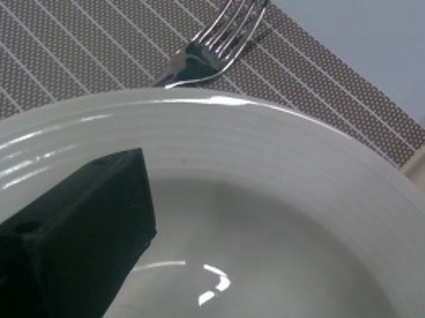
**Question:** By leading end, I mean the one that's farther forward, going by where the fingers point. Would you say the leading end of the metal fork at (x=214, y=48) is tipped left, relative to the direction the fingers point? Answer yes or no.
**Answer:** no

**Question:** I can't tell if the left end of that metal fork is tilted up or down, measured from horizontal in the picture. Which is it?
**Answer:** down

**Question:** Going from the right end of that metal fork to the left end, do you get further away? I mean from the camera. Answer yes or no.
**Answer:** no

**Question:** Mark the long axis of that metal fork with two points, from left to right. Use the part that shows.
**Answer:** (x=159, y=90) and (x=271, y=5)

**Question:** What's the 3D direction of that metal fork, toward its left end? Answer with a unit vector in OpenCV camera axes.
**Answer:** x=-0.69, y=0.67, z=-0.27

